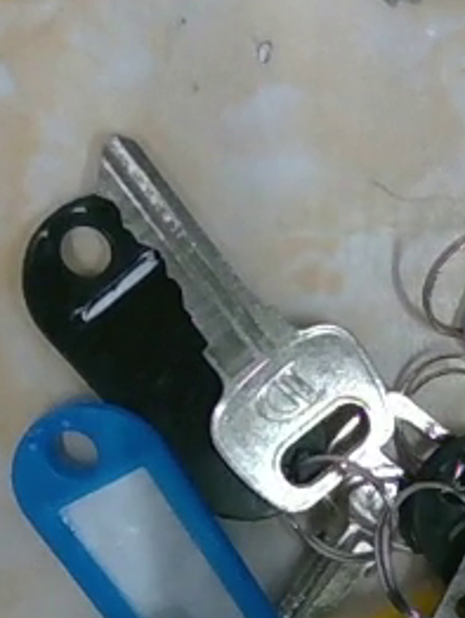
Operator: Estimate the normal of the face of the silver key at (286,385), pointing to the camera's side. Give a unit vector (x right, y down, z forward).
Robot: x=0.20, y=-0.15, z=-0.97
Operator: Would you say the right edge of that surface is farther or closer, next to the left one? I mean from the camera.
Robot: farther
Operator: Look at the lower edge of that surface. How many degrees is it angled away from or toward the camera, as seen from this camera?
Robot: toward by 5 deg
